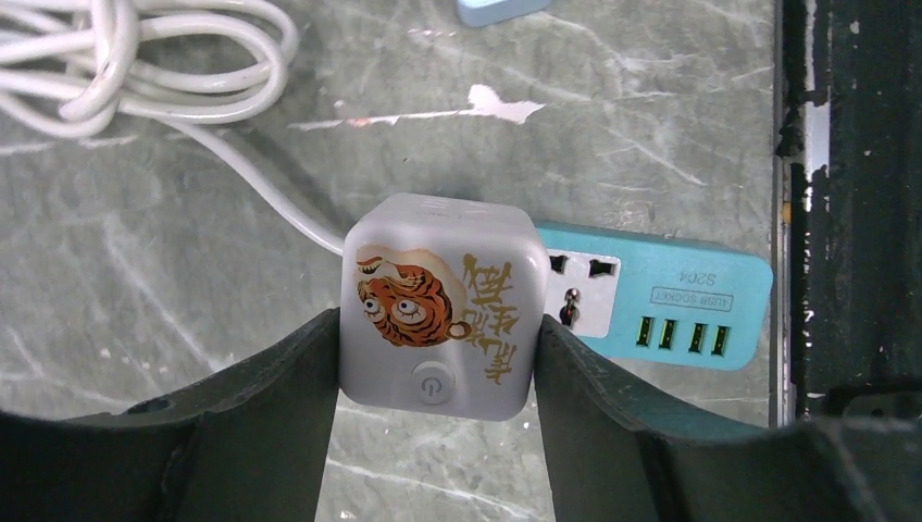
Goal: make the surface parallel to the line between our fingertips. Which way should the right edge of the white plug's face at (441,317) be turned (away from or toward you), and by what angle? Turn it away from me by 2 degrees.
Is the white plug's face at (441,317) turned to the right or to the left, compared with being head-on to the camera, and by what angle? Left by 5 degrees.
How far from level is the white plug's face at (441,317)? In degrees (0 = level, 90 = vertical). 8 degrees.
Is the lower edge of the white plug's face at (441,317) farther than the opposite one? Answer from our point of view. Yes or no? Yes.
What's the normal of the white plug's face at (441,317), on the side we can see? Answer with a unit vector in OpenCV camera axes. (-0.04, 0.25, -0.97)
